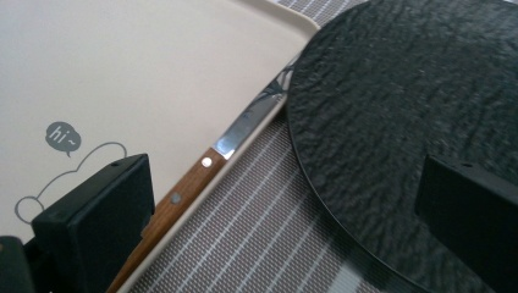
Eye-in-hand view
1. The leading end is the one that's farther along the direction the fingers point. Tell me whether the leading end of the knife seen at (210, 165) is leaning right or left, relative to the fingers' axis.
Right
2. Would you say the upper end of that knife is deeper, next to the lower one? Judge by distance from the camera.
Yes
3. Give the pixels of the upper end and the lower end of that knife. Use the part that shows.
(300, 61) and (104, 288)
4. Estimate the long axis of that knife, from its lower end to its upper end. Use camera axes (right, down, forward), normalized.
x=0.58, y=-0.72, z=0.37
